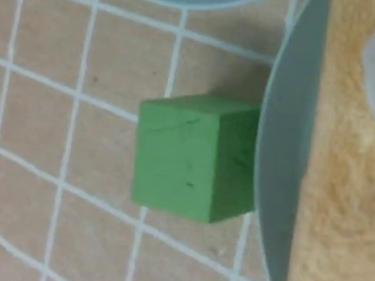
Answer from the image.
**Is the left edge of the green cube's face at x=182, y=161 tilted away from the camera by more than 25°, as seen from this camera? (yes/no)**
yes

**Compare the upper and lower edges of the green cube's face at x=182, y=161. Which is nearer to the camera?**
the upper edge

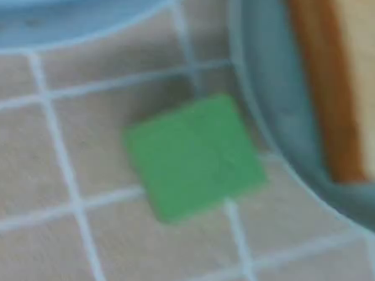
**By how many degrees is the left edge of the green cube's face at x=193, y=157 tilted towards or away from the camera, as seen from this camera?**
6° towards the camera

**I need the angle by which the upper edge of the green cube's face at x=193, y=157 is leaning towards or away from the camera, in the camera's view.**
2° towards the camera

